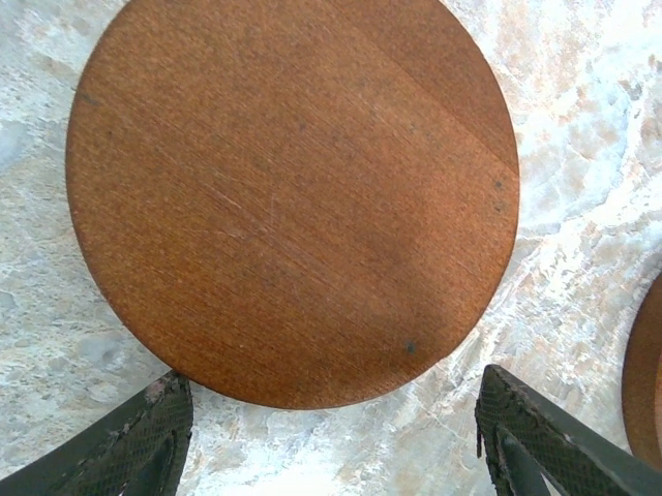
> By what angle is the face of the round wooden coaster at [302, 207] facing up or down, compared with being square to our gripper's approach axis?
23° up
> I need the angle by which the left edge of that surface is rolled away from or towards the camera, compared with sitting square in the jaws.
18° towards
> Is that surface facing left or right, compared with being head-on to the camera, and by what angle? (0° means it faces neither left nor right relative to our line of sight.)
14° right
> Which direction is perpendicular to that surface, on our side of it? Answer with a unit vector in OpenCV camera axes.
x=0.30, y=0.06, z=-0.95
